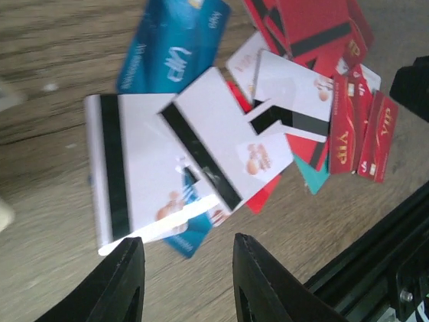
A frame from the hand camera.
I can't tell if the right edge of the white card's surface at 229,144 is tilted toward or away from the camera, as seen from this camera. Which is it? away
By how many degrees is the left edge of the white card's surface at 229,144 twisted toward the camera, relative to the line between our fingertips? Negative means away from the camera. 30
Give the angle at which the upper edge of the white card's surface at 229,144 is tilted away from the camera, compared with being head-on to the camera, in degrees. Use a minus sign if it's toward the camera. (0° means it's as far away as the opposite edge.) -3
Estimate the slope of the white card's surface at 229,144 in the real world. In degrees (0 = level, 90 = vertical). 1 degree
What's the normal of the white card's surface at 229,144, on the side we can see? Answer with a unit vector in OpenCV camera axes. x=0.58, y=0.09, z=-0.81
